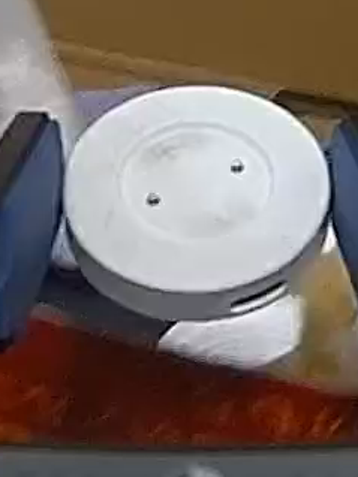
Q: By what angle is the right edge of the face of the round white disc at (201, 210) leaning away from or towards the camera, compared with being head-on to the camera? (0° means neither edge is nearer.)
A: Away from the camera by 4°.
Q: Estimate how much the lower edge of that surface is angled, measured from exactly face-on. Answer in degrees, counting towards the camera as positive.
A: 31
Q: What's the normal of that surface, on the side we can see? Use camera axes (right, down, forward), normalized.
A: (0.04, -0.48, -0.87)
